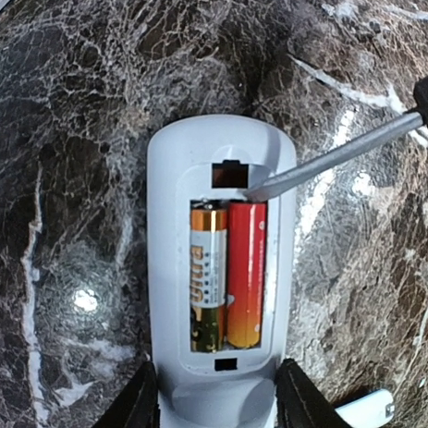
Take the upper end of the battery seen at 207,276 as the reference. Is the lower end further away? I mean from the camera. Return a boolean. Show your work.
Ends: lower 207,351; upper 208,201
Axis, upper to lower (right, down, forward): [-0.01, 0.99, 0.10]
Result: true
